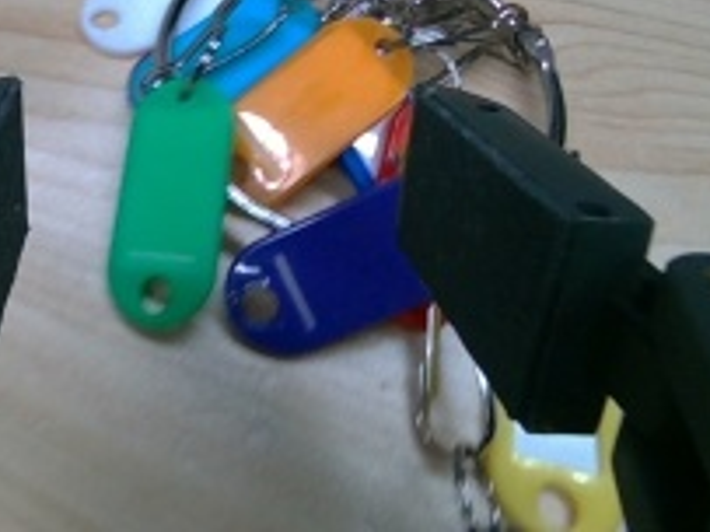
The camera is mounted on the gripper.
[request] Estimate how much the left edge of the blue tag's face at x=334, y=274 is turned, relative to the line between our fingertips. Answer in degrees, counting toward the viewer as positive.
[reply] -11
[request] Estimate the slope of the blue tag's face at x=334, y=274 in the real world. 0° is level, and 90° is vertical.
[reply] 32°
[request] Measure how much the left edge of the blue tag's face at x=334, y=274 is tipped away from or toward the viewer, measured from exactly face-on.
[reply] 3° toward
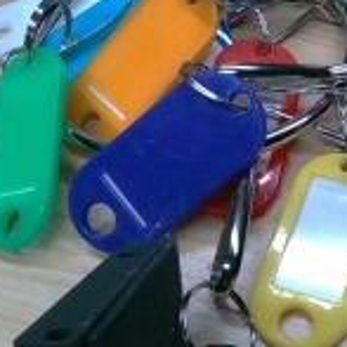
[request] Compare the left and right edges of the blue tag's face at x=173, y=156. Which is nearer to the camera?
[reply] right
